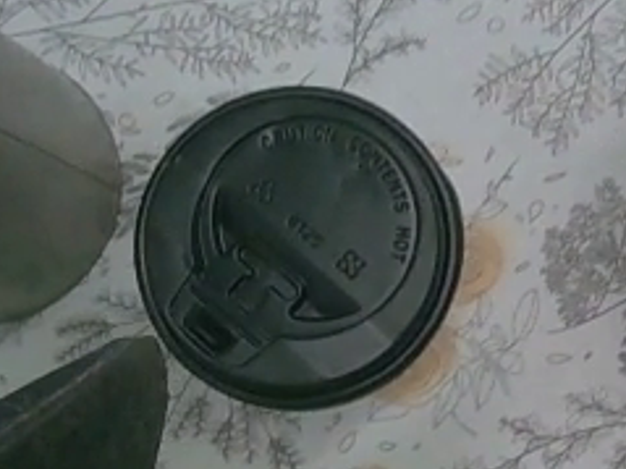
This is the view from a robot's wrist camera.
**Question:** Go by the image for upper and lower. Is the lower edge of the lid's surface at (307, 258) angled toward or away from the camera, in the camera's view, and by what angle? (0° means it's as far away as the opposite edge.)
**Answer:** 8° toward the camera

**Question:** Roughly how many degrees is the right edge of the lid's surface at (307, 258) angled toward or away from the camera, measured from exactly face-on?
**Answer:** 4° toward the camera

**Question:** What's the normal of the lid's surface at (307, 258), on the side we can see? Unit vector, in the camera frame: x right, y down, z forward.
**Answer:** x=-0.06, y=-0.17, z=-0.98

